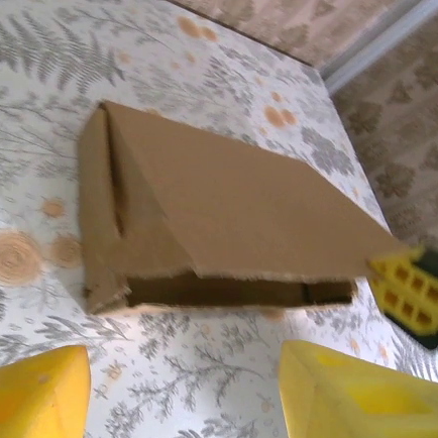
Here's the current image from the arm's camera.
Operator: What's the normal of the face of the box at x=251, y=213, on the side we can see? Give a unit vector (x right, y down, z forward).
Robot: [0.46, -0.76, -0.47]
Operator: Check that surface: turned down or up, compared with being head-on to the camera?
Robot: up
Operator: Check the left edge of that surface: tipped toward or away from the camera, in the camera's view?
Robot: toward
